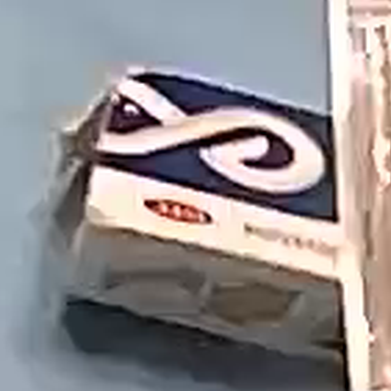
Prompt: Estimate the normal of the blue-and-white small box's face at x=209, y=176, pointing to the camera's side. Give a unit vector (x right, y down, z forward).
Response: [0.25, -0.78, -0.57]

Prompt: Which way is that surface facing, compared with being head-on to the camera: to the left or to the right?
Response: right

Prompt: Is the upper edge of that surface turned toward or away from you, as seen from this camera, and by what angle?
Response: 55° away

